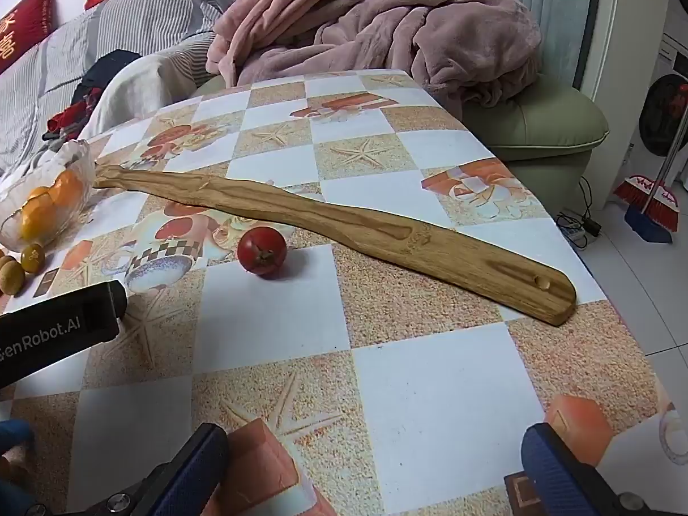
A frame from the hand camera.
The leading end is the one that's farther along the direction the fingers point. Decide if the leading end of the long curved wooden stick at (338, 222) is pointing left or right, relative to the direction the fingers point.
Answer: Left.
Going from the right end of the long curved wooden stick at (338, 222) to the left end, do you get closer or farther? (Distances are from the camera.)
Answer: Farther.
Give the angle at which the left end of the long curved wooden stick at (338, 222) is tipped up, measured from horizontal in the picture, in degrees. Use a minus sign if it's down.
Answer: 15
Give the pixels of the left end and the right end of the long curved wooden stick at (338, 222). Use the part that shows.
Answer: (95, 174) and (575, 304)
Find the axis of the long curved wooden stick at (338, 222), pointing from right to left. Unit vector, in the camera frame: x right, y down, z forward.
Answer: (-0.87, -0.28, 0.40)
